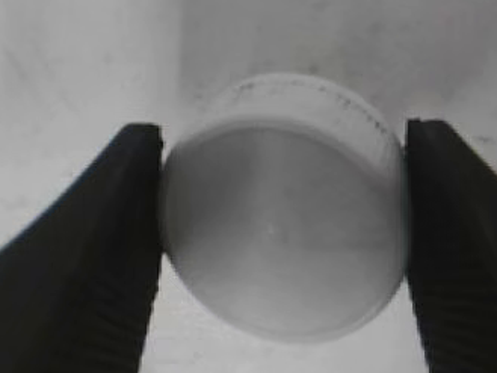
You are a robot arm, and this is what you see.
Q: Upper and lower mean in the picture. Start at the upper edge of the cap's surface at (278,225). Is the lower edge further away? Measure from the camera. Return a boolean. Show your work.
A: Normal (right, down, forward): x=-0.23, y=0.43, z=-0.87
Result: True
